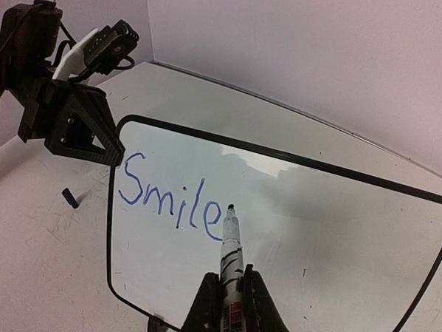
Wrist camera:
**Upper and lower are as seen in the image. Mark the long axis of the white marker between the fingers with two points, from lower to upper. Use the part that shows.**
(231, 331) and (231, 204)

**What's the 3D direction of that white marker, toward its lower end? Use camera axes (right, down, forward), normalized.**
x=-0.04, y=0.28, z=-0.96

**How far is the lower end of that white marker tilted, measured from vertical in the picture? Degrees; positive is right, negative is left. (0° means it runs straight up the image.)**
0

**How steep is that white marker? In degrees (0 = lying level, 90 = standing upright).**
29°

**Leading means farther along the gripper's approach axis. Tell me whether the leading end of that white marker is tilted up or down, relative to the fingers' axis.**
down

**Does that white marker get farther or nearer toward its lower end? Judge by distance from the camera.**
nearer

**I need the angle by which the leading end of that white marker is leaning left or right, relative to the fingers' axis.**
0°

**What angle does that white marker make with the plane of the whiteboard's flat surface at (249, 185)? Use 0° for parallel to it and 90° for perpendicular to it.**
71°

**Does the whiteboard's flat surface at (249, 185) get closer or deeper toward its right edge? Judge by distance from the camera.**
closer

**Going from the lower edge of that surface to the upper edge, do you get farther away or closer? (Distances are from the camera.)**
closer

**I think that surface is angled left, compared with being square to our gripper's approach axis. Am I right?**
yes

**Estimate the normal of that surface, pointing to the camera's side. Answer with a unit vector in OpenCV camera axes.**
x=-0.33, y=0.13, z=-0.93

